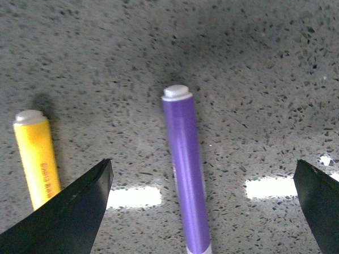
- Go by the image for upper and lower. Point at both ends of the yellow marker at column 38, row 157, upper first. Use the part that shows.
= column 30, row 109 and column 46, row 206
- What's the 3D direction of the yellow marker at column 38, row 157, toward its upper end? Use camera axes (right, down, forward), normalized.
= (-0.02, -0.97, -0.26)
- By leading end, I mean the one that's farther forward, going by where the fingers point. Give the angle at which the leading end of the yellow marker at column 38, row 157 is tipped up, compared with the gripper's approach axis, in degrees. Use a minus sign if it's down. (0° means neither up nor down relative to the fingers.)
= 74
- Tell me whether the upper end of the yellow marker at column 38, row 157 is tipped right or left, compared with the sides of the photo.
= left
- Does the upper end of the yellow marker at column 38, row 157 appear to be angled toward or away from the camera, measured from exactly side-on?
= toward the camera
